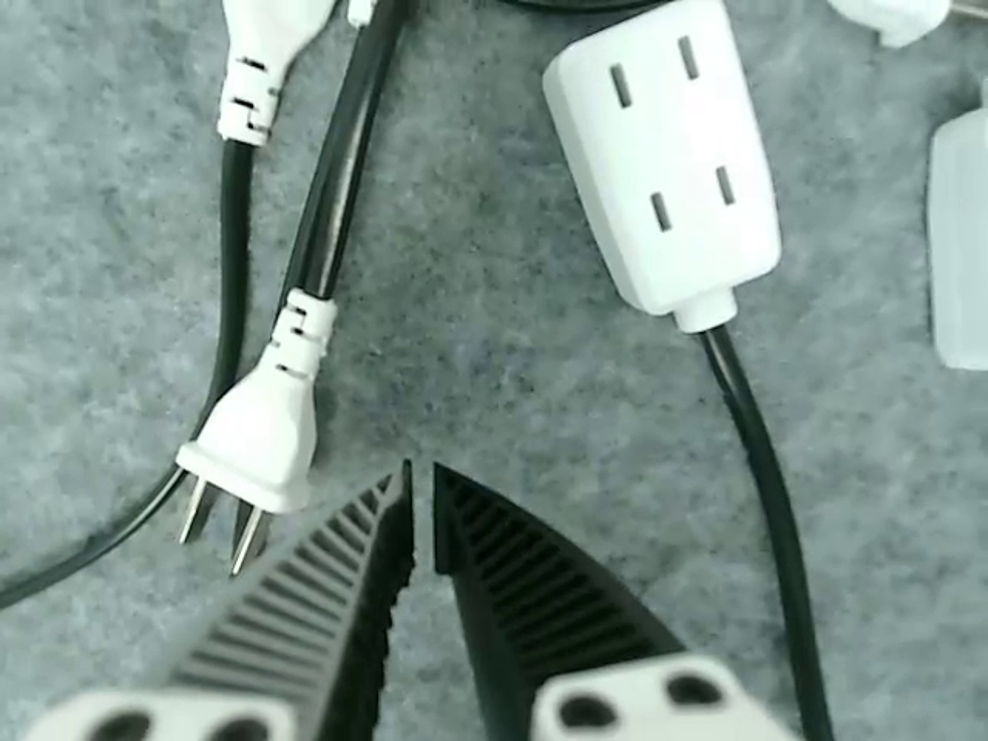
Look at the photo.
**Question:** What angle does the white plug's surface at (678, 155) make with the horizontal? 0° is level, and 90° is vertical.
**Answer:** 5°.

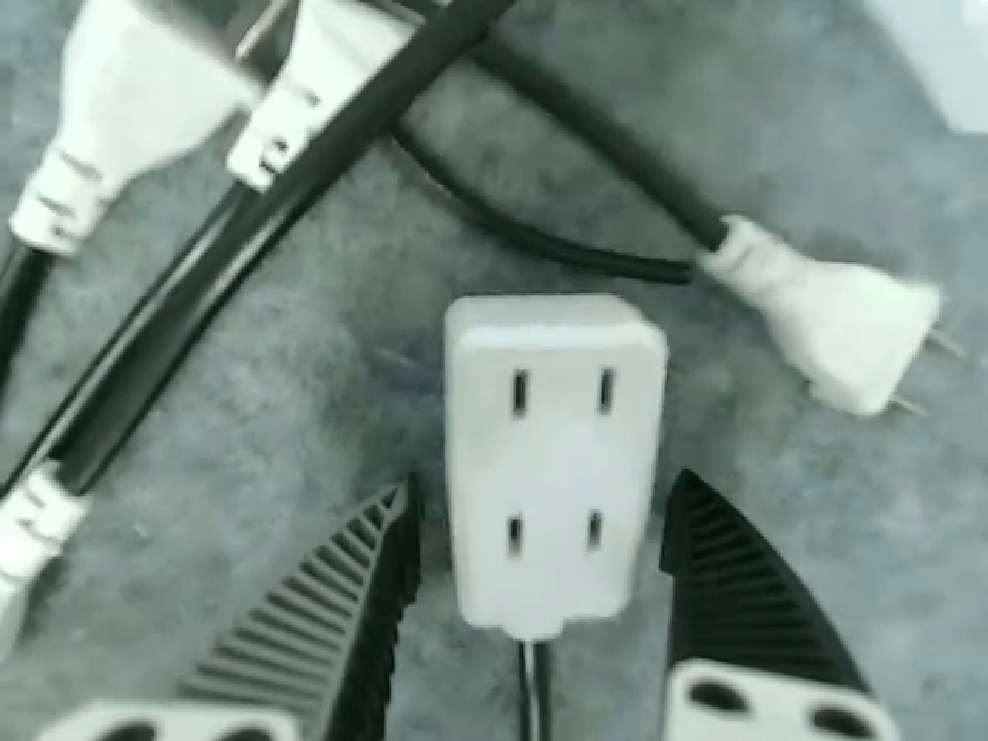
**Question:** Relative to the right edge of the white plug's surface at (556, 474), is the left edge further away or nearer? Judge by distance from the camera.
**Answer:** Nearer.

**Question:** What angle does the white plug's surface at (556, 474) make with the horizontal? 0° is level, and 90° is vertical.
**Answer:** 6°.

